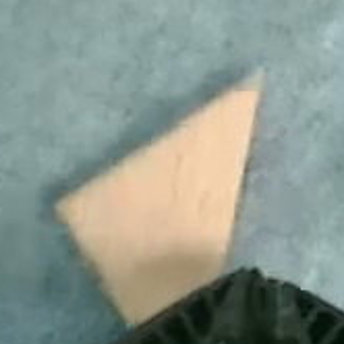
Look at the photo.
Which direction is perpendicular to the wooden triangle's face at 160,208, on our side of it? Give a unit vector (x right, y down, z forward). x=-0.08, y=-0.10, z=-0.99
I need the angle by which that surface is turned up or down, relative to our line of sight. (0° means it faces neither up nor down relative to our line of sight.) up by 3°
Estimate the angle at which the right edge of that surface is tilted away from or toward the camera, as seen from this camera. toward by 5°
